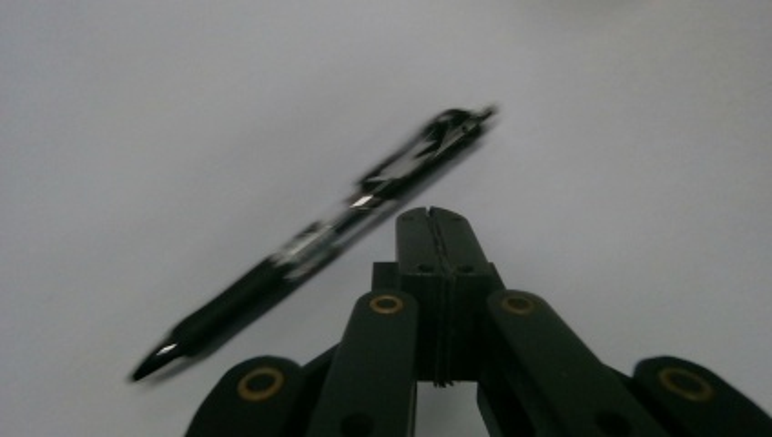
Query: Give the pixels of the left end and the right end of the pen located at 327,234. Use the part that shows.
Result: 139,386 and 491,104
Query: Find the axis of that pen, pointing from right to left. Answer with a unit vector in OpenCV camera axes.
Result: [-0.75, 0.62, -0.22]
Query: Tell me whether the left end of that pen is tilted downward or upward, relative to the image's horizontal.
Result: down
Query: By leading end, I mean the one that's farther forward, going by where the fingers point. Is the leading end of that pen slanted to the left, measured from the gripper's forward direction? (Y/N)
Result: N
